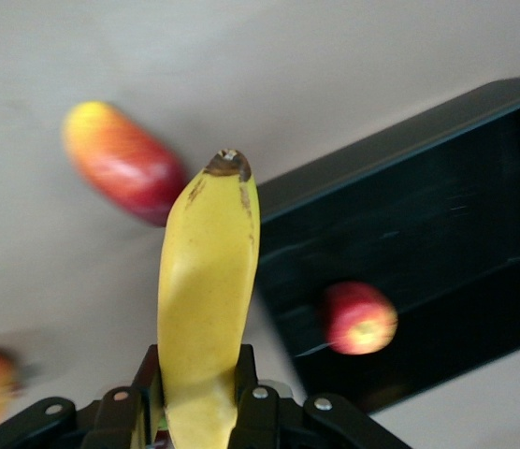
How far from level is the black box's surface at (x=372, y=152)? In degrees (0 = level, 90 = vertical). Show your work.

Normal (right, down, forward): (-0.36, -0.88, -0.31)
Up: (0.24, 0.34, -0.91)
Result: 84°

